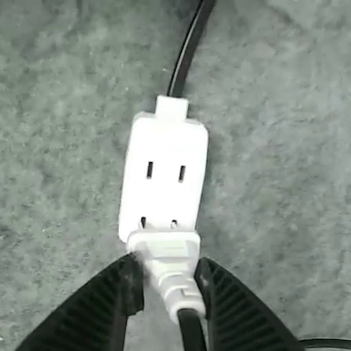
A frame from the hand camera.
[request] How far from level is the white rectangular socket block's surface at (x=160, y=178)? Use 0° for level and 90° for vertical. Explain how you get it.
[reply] Normal (right, down, forward): [0.12, 0.21, -0.97]
Up: [0.08, 0.33, -0.94]
Result: 7°.
